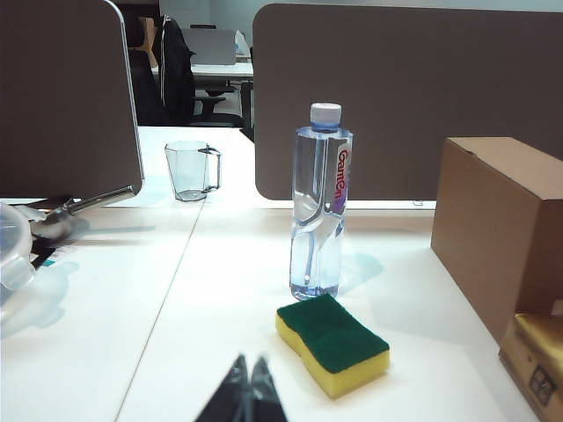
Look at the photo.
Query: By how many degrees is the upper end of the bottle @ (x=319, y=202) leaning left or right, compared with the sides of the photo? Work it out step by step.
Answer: Ends: upper (x=324, y=103); lower (x=313, y=300)
Result: 3° right
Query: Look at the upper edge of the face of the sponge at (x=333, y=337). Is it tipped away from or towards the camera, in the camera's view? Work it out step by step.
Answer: Normal (right, down, forward): (0.00, -0.92, -0.39)
Result: away
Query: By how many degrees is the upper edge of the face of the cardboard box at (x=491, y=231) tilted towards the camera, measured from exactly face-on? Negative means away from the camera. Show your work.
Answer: Normal (right, down, forward): (-1.00, 0.01, 0.03)
Result: 3
